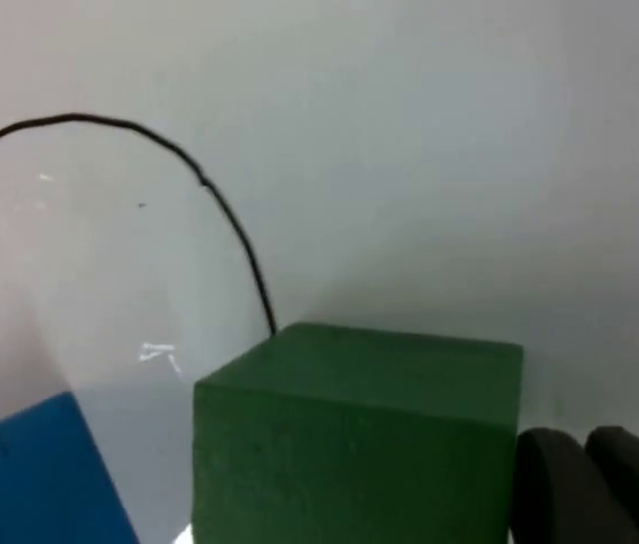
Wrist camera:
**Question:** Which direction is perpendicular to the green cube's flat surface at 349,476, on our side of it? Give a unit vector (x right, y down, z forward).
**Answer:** x=-0.31, y=0.04, z=-0.95

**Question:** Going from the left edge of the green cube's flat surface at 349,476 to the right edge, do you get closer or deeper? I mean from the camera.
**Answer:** Closer

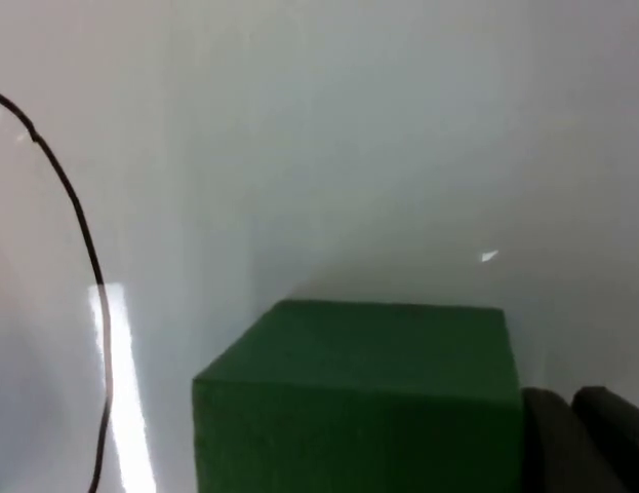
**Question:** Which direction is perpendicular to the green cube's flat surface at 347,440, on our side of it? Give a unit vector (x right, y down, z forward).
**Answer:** x=-0.23, y=0.04, z=-0.97

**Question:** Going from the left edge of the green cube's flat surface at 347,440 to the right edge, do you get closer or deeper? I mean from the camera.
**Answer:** Closer

